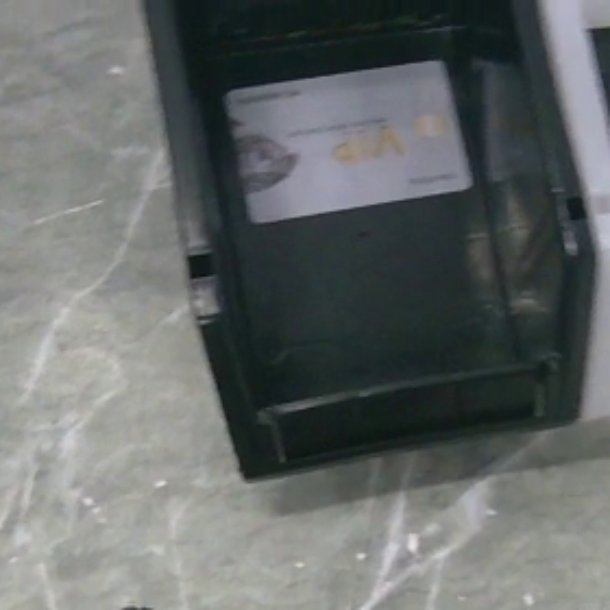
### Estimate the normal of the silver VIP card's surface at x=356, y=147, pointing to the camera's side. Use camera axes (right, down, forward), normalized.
(-0.06, -0.32, -0.95)

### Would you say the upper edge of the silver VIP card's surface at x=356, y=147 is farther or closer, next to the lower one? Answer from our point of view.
Farther.

